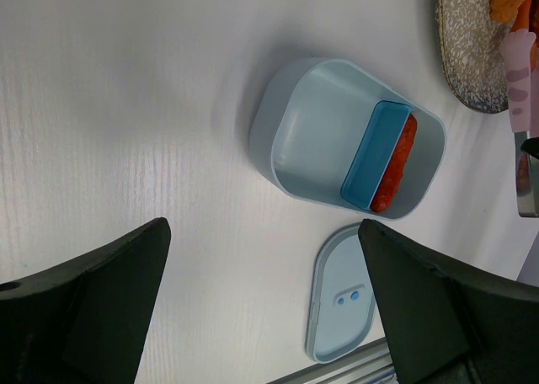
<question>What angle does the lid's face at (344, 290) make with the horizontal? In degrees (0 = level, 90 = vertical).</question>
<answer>1 degree</answer>
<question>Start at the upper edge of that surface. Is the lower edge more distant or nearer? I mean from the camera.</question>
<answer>more distant</answer>
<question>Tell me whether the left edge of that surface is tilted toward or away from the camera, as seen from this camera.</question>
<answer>toward</answer>
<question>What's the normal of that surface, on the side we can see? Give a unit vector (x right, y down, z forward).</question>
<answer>x=0.50, y=0.36, z=-0.79</answer>
